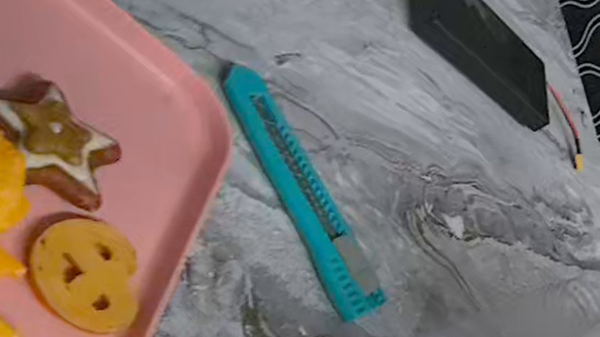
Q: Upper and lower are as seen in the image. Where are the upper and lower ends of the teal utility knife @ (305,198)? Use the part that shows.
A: (232,65) and (369,313)
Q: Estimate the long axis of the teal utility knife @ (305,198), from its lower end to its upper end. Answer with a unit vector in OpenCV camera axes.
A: (-0.43, -0.88, 0.21)
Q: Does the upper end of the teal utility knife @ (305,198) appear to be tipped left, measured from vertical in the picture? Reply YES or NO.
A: YES
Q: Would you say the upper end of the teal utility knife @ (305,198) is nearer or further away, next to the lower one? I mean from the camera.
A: Further away.
